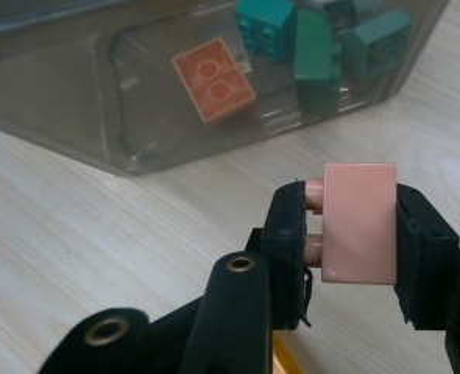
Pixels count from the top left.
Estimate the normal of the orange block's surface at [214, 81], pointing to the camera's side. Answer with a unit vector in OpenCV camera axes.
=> x=0.29, y=0.93, z=-0.24
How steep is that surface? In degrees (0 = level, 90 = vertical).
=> 82°
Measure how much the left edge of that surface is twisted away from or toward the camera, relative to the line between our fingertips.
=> toward the camera by 20°
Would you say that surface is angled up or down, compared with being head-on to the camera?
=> down
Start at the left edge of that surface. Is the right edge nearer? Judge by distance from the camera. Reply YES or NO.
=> NO
